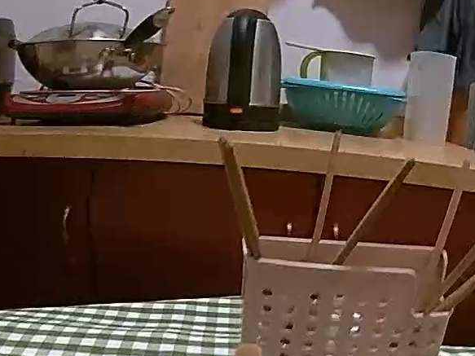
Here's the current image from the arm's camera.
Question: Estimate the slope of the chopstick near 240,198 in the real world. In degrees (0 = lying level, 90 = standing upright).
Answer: 67 deg.

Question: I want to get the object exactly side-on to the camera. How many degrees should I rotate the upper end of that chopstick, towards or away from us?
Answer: Turn it 27 deg away from us.

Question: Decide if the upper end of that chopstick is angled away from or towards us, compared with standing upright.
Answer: Towards.

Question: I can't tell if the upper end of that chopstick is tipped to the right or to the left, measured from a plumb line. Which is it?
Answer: Left.

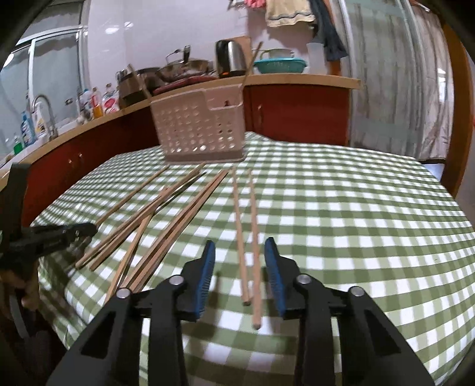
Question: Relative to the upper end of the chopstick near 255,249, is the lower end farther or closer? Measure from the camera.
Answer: Closer.

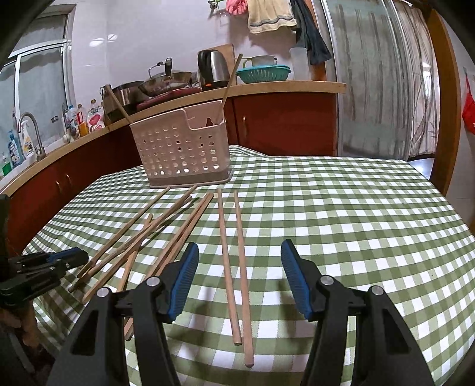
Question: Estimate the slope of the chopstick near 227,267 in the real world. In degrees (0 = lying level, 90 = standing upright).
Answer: 1 deg.

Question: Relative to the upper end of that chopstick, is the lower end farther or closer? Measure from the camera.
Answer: Closer.

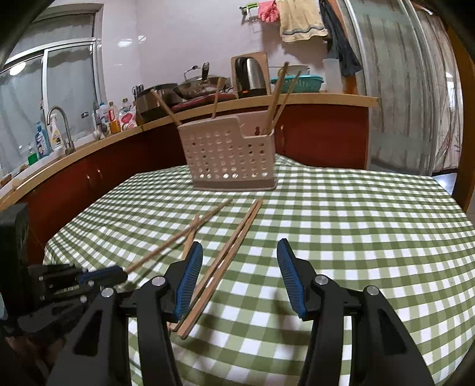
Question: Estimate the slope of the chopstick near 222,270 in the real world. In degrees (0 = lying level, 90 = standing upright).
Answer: 1 deg.

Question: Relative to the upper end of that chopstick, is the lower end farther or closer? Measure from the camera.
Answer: Closer.

